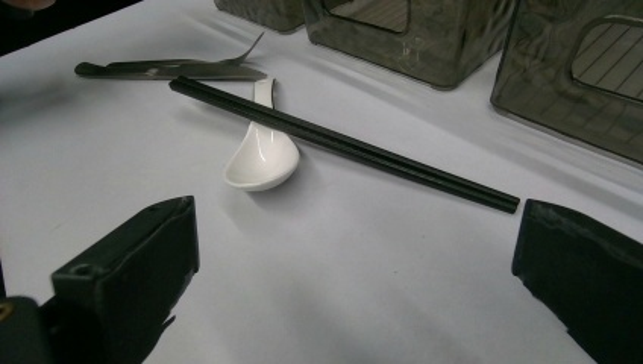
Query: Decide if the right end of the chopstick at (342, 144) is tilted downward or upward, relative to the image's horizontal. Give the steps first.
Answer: Ends: right (516, 209); left (170, 81)
Result: Down
